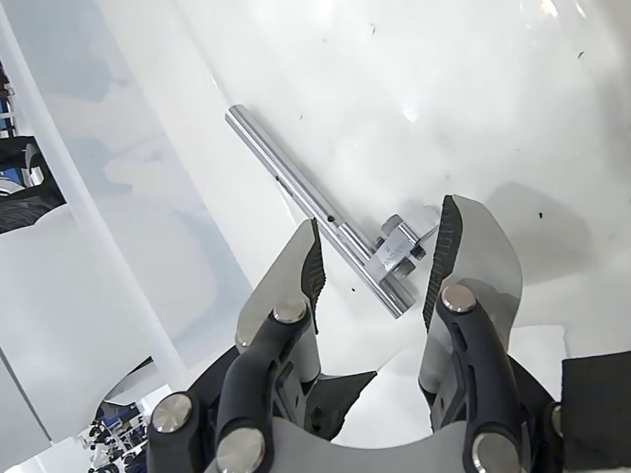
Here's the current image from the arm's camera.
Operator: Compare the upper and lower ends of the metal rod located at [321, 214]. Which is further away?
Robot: Upper
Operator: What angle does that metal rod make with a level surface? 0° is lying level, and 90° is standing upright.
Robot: 0°
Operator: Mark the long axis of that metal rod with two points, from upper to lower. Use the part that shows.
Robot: [231, 107] and [404, 312]
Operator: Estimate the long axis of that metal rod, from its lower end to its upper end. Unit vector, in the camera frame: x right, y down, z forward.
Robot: x=-0.60, y=-0.74, z=0.31
